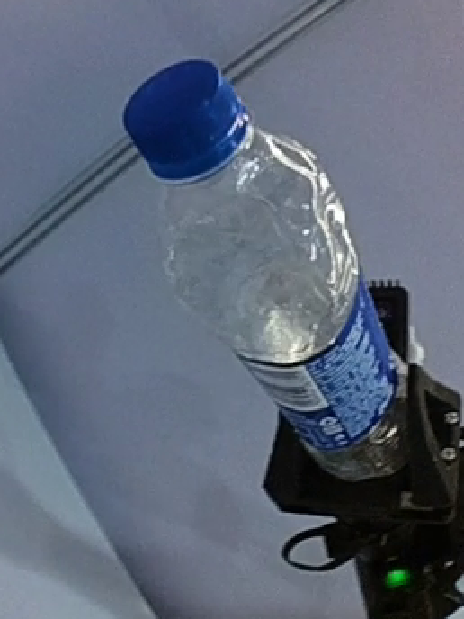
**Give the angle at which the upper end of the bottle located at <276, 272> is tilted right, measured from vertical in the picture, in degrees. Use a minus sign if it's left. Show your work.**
Ends: upper <172, 65>; lower <376, 480>
Result: -26

